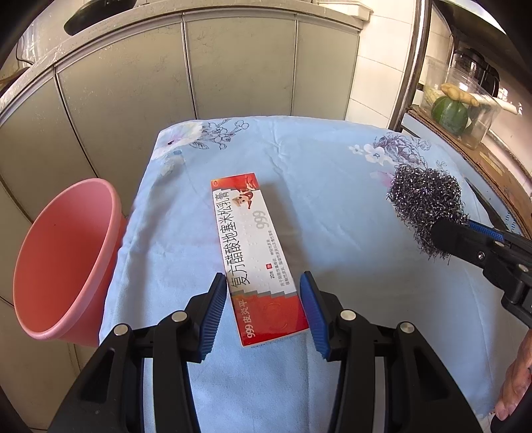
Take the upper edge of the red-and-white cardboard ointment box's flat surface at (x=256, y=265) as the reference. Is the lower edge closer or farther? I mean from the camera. closer
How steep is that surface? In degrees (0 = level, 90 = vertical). 2°
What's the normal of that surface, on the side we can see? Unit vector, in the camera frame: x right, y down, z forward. x=0.01, y=-0.61, z=-0.79
